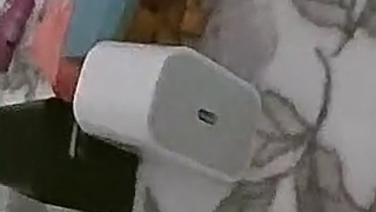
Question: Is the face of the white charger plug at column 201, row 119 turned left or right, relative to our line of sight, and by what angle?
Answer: Right by 41°

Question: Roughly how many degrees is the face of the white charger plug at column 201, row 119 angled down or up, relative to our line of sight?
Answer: Down by 10°

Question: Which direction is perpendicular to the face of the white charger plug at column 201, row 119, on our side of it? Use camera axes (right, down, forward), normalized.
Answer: x=0.63, y=0.12, z=-0.77

